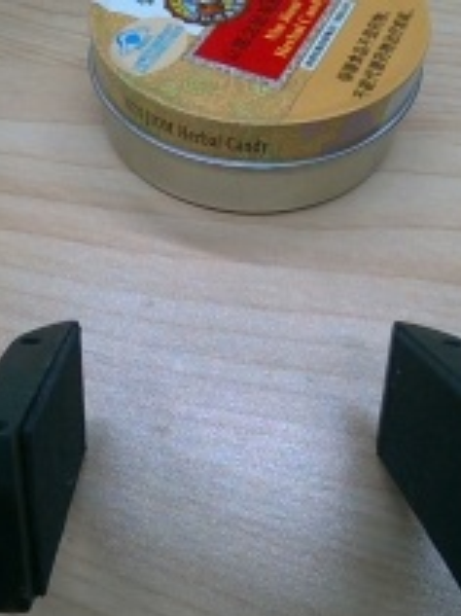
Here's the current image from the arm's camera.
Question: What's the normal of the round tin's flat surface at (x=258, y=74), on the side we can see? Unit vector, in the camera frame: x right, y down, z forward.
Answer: (0.05, -0.53, -0.85)

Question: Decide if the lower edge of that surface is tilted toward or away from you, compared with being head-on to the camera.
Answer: Toward me

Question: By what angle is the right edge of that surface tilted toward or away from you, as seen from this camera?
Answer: 7 deg away from me

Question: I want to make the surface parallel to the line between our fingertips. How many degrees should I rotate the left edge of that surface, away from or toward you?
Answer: Turn it 1 deg toward me

